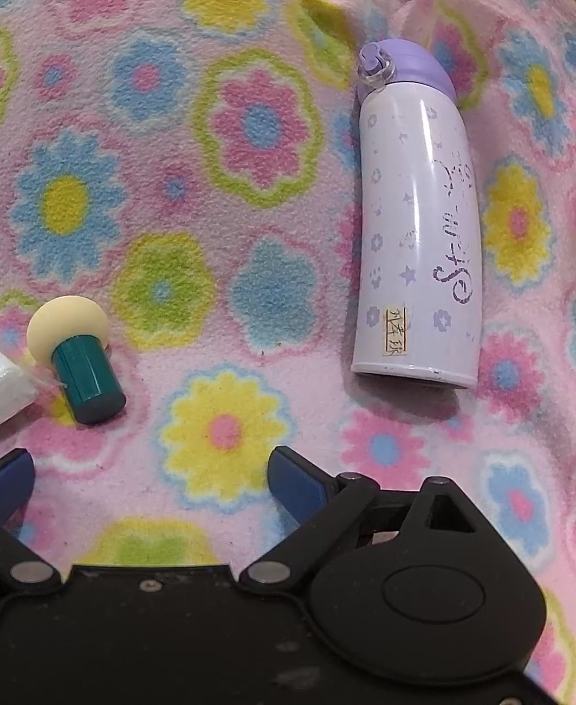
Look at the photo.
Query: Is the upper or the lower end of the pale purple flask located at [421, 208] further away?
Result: Upper.
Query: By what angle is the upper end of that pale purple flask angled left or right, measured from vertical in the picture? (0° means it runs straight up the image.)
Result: Left by 3 deg.
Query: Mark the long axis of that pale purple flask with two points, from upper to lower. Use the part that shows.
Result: [395, 38] and [413, 381]
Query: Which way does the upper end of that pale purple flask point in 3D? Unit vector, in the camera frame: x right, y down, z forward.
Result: (0.15, -0.98, 0.10)
